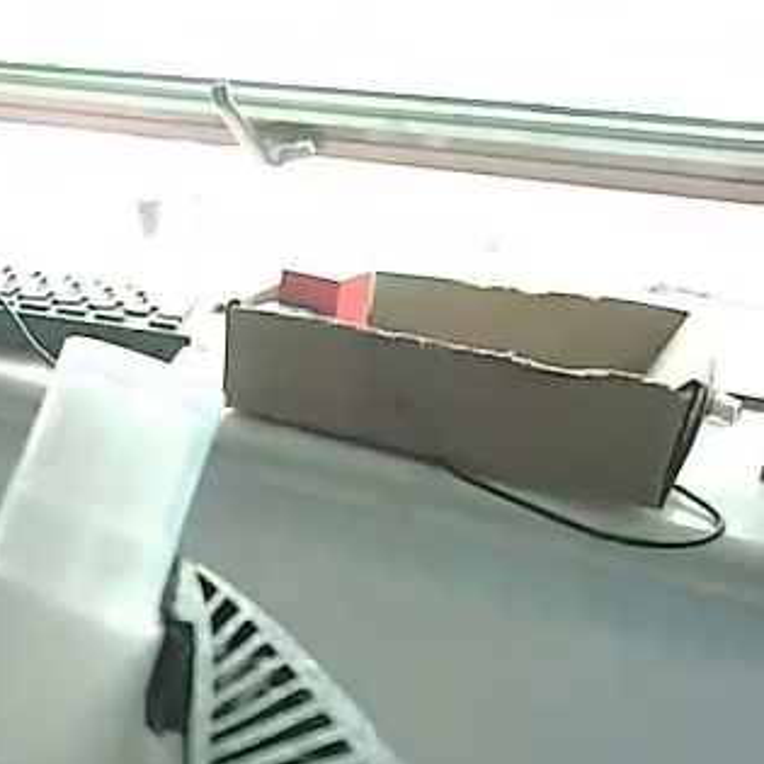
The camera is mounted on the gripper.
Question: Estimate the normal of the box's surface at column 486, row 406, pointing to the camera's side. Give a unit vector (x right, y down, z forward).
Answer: x=-0.34, y=0.39, z=-0.86

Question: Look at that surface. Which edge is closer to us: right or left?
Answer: Right

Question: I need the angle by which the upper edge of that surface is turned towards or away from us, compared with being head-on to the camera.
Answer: Towards by 25°

